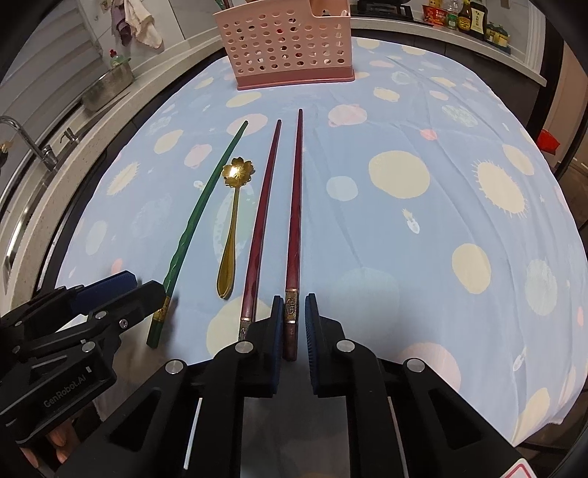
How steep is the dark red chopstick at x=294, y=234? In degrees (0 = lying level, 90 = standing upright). 1 degree
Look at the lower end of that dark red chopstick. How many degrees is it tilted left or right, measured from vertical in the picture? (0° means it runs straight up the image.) left by 3 degrees
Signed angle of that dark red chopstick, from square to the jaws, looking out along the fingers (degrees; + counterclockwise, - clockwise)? -3
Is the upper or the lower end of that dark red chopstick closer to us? lower
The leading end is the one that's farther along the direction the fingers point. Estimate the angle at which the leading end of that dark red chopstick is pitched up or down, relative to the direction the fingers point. up by 47 degrees
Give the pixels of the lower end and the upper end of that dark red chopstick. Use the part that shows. x=289, y=360 and x=300, y=109
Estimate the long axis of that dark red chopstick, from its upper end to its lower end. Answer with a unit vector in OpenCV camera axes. (-0.04, 0.86, -0.50)
